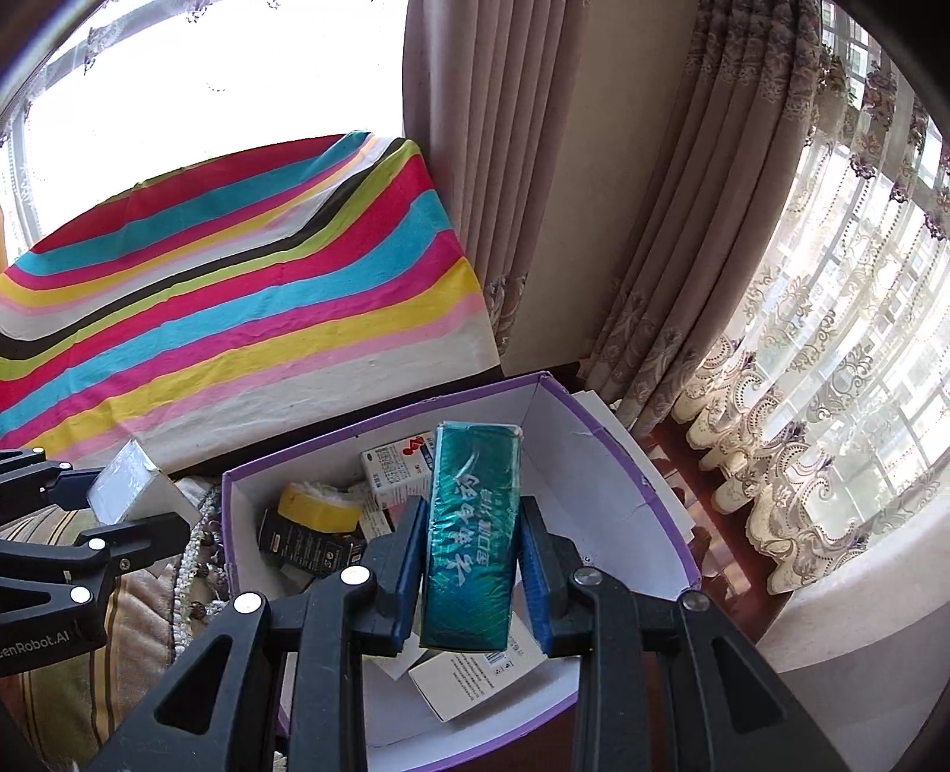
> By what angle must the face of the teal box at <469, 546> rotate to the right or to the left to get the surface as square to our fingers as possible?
Turn it left by 1 degree
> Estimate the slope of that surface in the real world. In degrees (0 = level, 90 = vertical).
18 degrees
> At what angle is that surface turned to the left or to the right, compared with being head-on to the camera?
Right by 1 degree
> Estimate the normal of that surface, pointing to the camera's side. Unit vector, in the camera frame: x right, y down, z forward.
x=0.03, y=-0.44, z=-0.90
